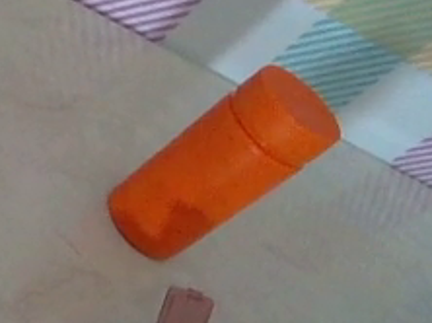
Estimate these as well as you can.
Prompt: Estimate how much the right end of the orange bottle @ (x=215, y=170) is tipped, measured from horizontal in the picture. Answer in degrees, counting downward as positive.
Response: -36

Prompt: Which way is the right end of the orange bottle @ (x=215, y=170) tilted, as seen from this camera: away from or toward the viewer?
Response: toward the viewer

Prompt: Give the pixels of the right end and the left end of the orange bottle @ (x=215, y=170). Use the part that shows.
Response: (x=316, y=95) and (x=124, y=236)

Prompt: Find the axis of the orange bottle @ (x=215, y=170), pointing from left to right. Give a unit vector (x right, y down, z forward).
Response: (0.71, -0.58, -0.40)

